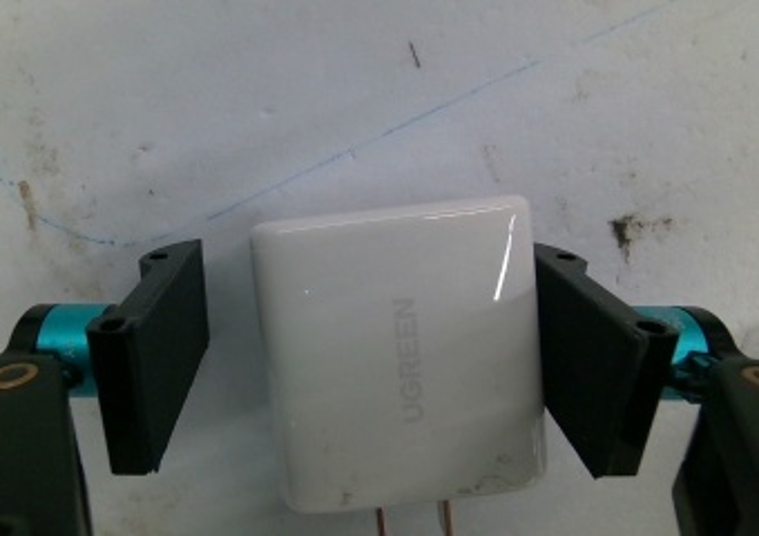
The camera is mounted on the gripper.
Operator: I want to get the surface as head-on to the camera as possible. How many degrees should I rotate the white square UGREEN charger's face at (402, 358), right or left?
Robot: turn it left by 11°
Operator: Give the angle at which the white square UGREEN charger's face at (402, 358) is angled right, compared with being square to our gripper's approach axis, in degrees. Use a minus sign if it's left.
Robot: 1
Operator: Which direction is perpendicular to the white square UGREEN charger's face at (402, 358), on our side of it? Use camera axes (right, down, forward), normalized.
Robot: x=0.15, y=0.06, z=-0.99
